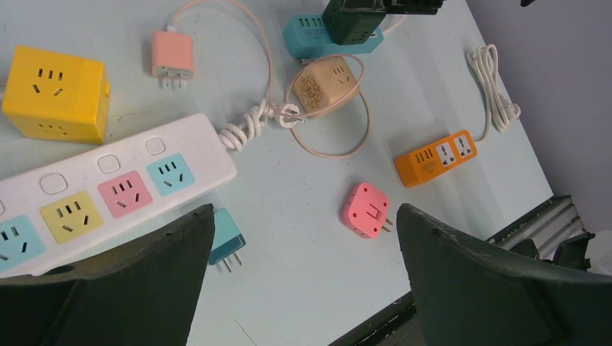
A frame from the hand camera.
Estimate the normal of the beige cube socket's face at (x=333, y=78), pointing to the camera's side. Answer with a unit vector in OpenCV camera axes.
(0.41, -0.25, -0.88)
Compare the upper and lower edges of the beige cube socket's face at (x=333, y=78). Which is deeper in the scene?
Upper.
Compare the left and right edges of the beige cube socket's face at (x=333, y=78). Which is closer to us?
Left.
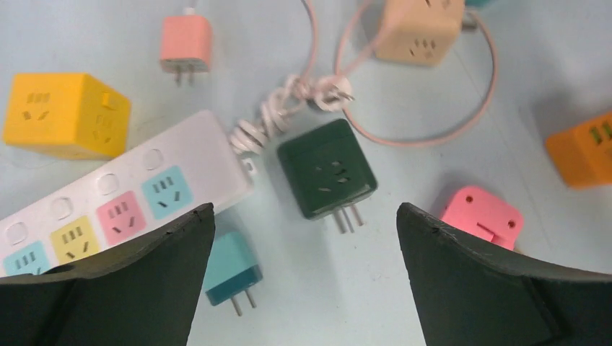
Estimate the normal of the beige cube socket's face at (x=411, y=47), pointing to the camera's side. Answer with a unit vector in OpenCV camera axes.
(-0.17, 0.98, -0.13)
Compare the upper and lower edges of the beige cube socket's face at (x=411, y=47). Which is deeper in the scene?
Lower.
